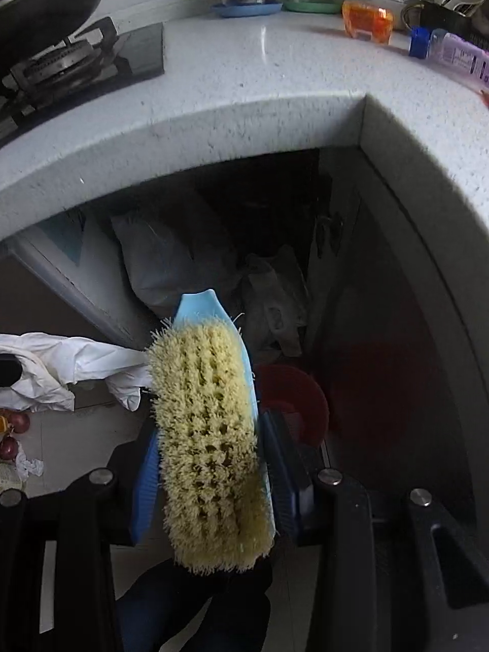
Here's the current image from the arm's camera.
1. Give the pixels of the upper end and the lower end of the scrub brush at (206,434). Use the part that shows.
(191,292) and (224,573)
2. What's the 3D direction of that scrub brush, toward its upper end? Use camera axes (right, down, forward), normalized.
x=-0.16, y=-0.85, z=0.50
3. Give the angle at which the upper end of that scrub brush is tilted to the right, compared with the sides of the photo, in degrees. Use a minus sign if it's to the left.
-7
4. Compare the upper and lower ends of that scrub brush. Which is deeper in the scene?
upper
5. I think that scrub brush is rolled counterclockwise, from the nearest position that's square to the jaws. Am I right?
yes
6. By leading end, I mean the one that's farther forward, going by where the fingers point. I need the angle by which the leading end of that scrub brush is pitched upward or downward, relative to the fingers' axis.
up by 46 degrees
